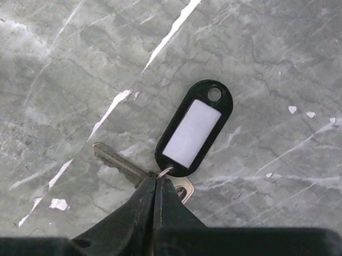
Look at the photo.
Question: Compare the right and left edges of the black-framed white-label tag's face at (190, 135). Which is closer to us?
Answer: Left.

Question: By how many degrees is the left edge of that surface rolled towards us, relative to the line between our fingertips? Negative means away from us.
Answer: 7

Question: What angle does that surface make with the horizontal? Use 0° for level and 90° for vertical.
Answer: 6 deg.

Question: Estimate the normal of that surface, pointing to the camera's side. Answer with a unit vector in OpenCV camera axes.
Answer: [0.11, 0.16, -0.98]

